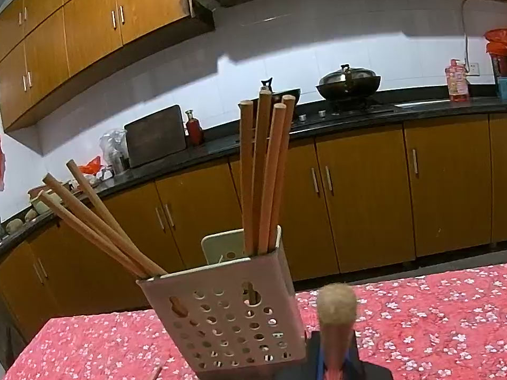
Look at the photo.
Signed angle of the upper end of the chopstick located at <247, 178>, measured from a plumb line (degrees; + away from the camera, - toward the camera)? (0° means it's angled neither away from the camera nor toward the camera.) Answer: -25
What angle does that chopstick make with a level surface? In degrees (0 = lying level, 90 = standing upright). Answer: 62 degrees.
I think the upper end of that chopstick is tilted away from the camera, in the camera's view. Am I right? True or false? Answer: False.
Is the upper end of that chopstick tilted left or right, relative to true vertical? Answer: Right.
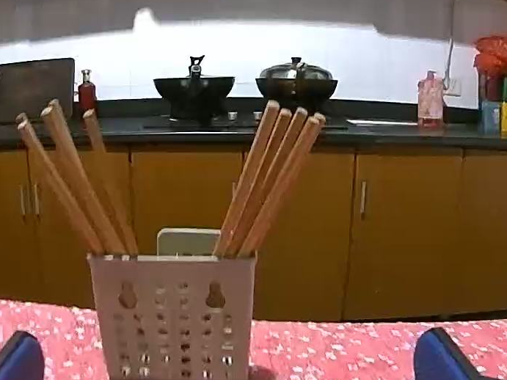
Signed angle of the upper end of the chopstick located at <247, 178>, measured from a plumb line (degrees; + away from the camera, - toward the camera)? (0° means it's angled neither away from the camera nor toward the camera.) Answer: -21
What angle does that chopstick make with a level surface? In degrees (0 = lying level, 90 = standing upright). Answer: 64 degrees.
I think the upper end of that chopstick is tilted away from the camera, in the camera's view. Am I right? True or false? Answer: False.
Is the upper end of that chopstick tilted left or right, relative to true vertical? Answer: Right.
